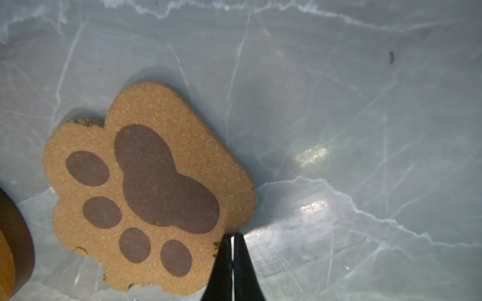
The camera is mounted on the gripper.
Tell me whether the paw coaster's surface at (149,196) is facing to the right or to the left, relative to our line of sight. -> Left
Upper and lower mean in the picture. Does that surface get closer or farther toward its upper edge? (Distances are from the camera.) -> Closer
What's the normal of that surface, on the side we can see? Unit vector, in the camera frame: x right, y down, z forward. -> x=-0.07, y=0.27, z=-0.96
